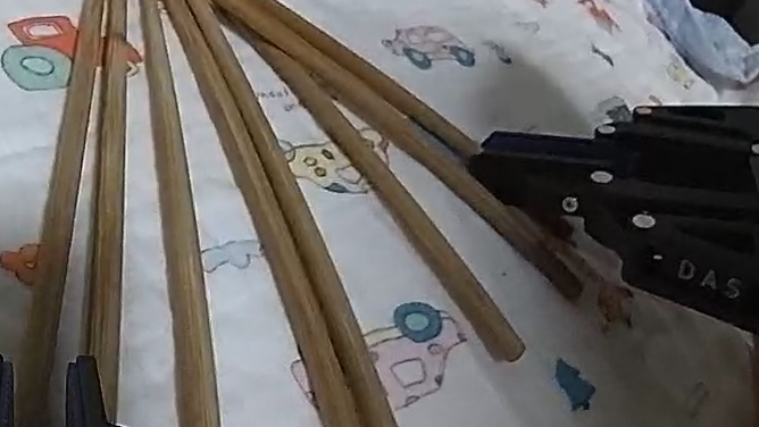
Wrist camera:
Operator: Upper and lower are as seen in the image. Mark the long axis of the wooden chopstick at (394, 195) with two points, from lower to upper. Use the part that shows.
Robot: (514, 361) and (260, 39)
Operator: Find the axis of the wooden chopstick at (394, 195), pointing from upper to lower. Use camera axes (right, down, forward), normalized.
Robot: [0.61, 0.75, -0.26]
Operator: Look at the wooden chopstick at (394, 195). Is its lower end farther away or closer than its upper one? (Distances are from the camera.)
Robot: closer
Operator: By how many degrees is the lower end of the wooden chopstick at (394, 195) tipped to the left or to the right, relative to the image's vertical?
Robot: 38 degrees to the right
